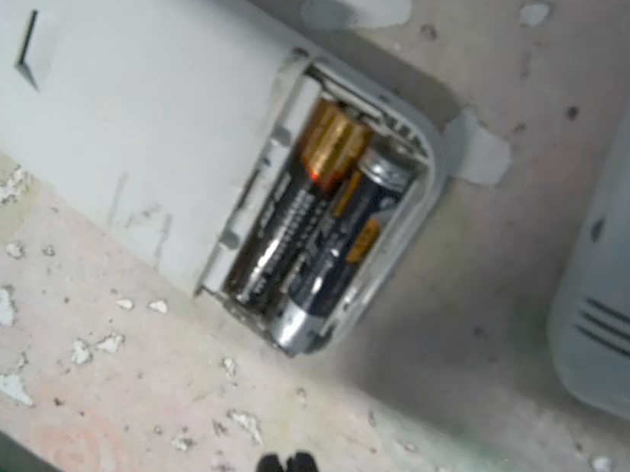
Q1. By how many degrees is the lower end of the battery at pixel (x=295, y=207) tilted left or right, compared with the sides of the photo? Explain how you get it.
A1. Ends: lower (x=241, y=304); upper (x=348, y=110)
Result: left by 29 deg

